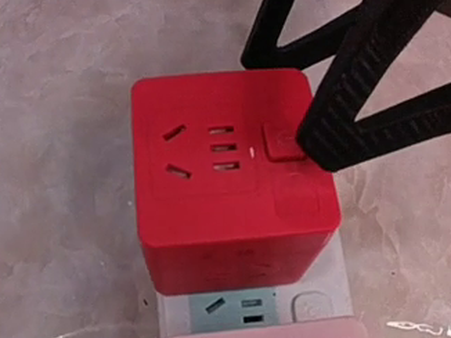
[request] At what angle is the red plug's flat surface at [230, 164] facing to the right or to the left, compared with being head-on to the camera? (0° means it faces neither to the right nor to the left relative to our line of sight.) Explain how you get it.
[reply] Normal (right, down, forward): (0.05, -0.47, -0.88)
Result: 4 deg to the right
